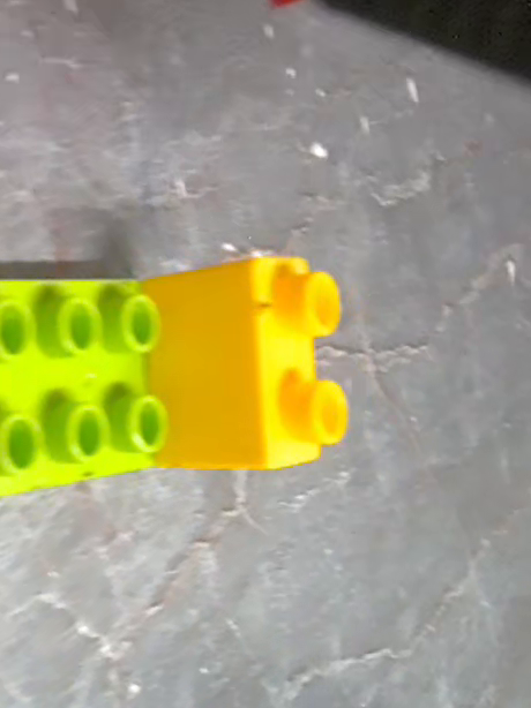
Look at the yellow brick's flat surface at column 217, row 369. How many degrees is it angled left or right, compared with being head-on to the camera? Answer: Left by 19 deg
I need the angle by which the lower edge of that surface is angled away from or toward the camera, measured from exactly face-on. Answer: Away by 3 deg
